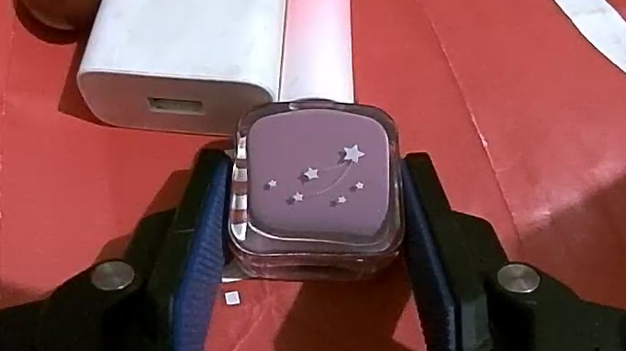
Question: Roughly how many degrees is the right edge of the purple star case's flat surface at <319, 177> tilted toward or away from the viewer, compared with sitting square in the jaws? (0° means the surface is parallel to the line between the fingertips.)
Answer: 1 deg toward

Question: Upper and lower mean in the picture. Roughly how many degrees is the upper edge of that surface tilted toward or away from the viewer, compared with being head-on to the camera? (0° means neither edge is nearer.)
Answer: 19 deg away

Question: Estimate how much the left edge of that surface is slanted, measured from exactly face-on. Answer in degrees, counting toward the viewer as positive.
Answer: 1

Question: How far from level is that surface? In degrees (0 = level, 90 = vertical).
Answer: 4 deg

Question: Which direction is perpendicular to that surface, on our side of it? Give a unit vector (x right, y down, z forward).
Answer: (0.00, -0.33, -0.94)

